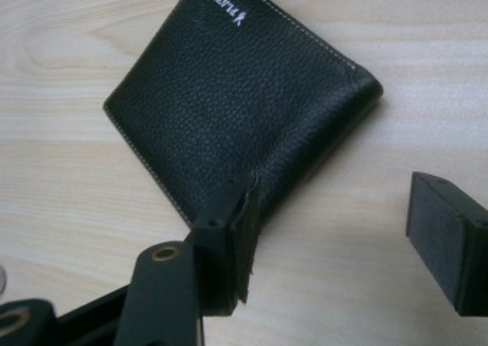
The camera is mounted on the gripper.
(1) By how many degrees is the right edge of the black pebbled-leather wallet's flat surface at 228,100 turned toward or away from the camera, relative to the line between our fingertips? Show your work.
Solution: Normal (right, down, forward): (-0.52, -0.10, -0.85)
Line between the fingertips: (0.98, 0.01, -0.18)
Result: toward the camera by 21°
